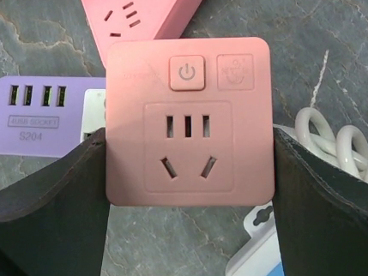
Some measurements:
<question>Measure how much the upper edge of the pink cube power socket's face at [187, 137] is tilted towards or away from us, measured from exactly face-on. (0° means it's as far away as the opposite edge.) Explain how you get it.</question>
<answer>Normal (right, down, forward): (-0.08, 0.04, -1.00)
Result: 2 deg towards us</answer>
